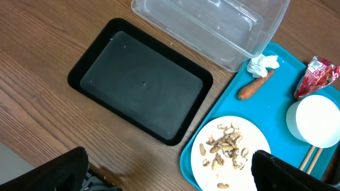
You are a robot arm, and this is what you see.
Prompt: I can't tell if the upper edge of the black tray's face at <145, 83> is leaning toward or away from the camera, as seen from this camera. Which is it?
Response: Away.

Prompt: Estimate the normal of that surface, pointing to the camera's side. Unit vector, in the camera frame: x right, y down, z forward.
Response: [0.12, -0.16, -0.98]

